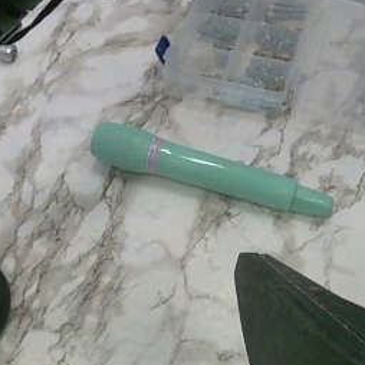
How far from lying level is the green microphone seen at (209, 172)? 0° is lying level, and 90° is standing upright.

4°

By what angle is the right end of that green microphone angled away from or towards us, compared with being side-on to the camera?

5° towards

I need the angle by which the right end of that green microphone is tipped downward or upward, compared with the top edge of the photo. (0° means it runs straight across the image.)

17° down

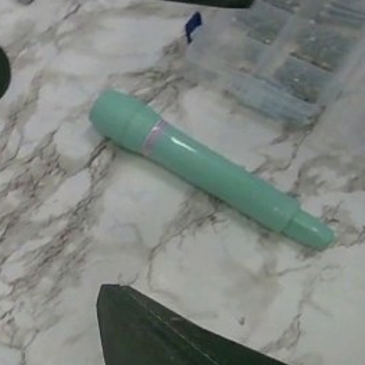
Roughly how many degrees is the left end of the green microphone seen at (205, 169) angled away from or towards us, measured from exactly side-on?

2° away

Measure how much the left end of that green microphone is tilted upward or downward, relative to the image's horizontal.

30° up

